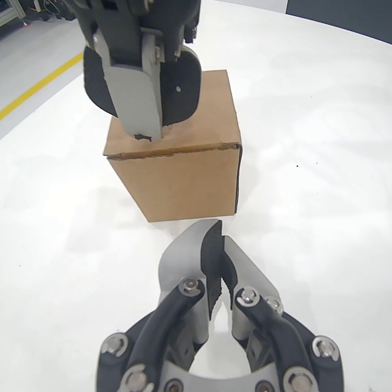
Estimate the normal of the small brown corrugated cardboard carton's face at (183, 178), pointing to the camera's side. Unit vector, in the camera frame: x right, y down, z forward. x=0.04, y=0.79, z=-0.62
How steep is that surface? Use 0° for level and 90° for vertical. 88°
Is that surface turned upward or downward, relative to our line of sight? Down
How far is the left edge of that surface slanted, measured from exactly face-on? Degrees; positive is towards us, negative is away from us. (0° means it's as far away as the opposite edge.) 0
